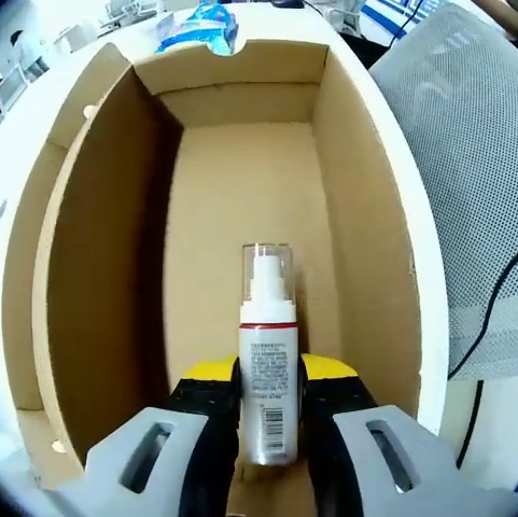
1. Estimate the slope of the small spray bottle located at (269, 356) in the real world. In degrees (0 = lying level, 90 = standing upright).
8°
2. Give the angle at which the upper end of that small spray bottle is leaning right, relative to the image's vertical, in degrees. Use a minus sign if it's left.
0
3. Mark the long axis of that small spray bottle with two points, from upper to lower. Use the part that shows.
(269, 244) and (269, 465)
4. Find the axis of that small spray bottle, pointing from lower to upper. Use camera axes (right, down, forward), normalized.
(0.02, -0.94, 0.35)
